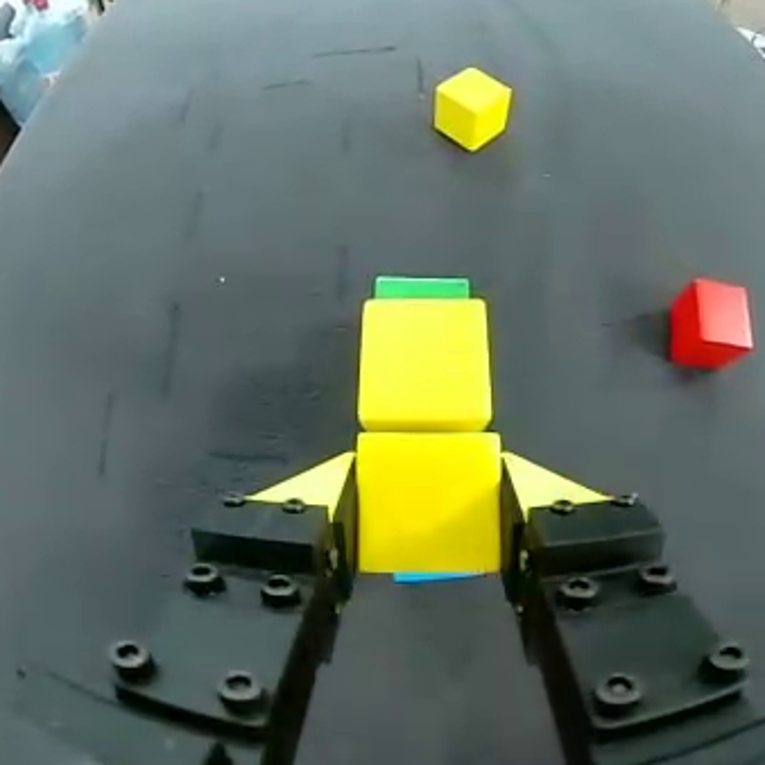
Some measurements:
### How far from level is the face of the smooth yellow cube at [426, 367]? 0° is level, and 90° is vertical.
2 degrees

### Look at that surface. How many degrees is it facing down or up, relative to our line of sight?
18 degrees up

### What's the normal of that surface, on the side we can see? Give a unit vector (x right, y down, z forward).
[-0.10, -0.27, -0.96]

